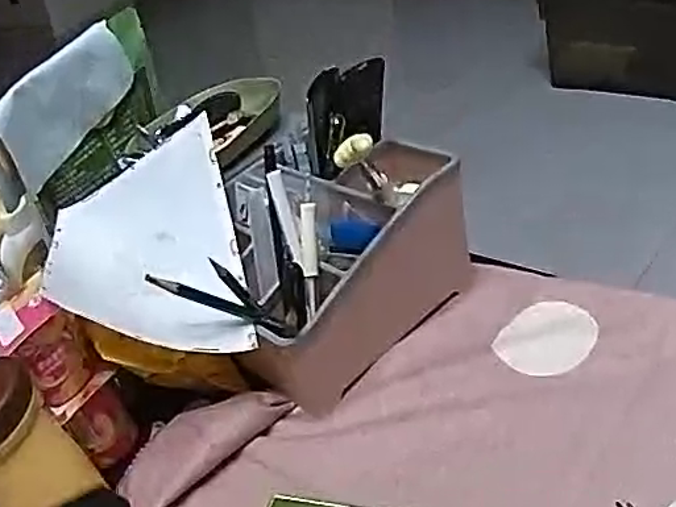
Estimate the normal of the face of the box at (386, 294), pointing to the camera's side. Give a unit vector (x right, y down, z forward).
(0.65, 0.31, -0.70)
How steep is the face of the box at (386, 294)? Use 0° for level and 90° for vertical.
88 deg.
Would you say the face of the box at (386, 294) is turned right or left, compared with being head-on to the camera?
Right.
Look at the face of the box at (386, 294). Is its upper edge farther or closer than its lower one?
Closer.
